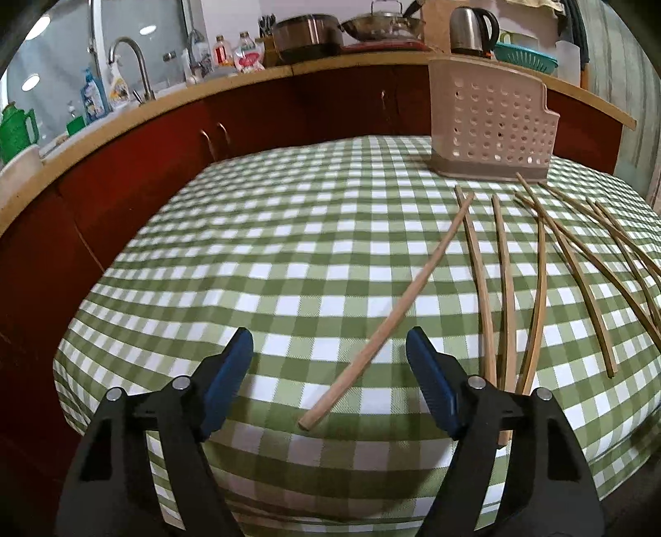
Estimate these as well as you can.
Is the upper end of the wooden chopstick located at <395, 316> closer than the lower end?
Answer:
Nope.
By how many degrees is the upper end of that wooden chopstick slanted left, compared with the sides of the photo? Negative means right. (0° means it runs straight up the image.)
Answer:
-36
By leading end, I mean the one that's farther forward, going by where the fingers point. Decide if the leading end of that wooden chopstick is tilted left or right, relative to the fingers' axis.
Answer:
Right.
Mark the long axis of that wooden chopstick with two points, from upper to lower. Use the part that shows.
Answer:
<472, 193> and <302, 428>
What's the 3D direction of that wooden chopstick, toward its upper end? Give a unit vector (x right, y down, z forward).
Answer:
[0.63, -0.59, 0.51]
